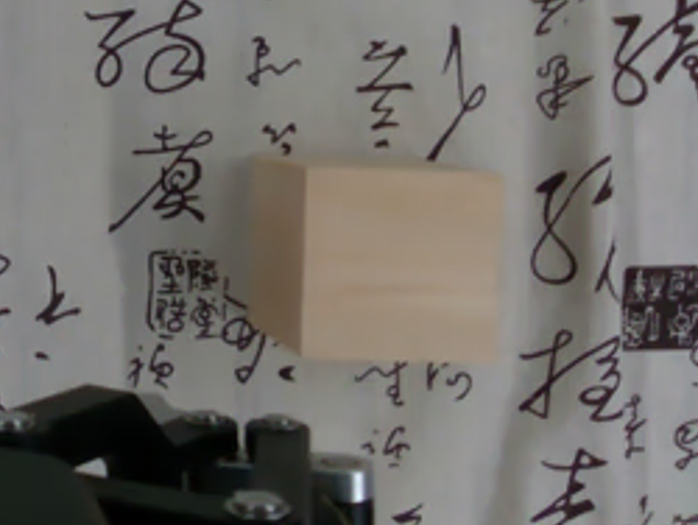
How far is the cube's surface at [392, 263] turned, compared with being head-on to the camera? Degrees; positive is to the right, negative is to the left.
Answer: 23
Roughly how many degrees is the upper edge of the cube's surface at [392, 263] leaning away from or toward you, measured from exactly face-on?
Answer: toward by 8 degrees
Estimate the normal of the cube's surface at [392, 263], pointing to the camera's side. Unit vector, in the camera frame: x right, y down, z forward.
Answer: (0.36, 0.13, -0.92)
